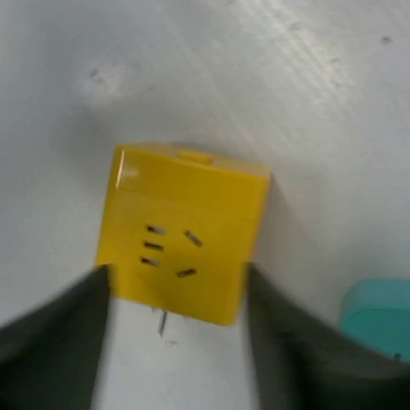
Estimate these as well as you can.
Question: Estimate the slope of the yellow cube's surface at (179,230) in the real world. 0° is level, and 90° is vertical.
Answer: 3 deg

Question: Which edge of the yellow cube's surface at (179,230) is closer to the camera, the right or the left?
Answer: right

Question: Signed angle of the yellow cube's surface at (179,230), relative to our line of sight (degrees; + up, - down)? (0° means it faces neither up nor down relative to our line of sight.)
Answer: -8

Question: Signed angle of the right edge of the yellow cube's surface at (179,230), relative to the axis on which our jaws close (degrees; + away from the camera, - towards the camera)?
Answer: -13

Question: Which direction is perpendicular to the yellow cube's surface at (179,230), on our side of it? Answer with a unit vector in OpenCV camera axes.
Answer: [-0.20, 0.07, -0.98]

